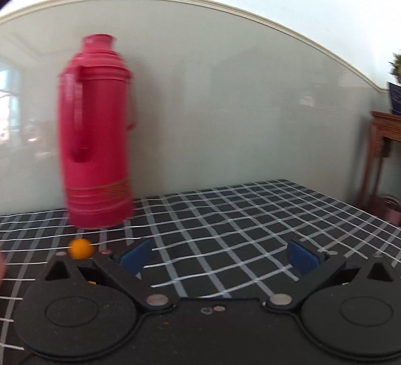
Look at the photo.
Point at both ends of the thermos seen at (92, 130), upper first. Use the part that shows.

(103, 34) and (100, 228)

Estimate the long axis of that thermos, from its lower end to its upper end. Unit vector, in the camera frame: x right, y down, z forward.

[0.07, -0.95, -0.30]

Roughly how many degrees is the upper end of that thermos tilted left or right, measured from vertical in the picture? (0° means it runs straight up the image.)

1 degree right

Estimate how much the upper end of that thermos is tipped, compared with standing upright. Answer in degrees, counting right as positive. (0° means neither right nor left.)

3

